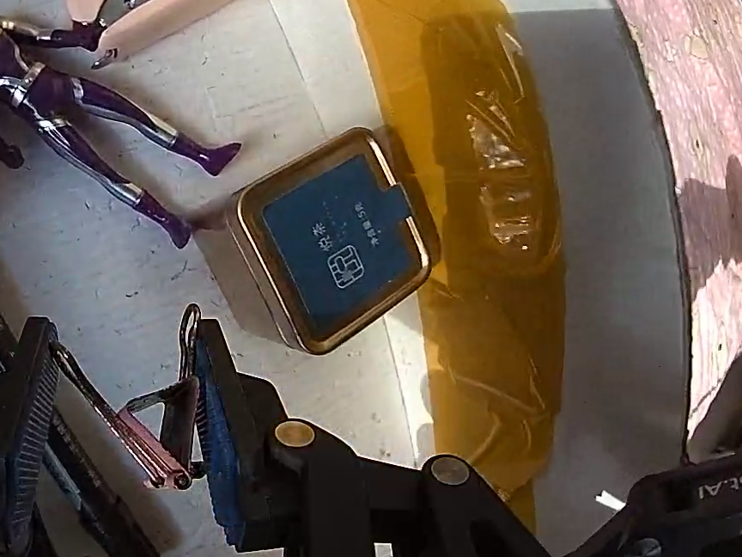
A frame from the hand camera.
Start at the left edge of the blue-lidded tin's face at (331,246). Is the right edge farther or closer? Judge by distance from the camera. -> Farther
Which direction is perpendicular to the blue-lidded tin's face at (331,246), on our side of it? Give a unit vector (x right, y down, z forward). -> [0.55, 0.03, -0.84]
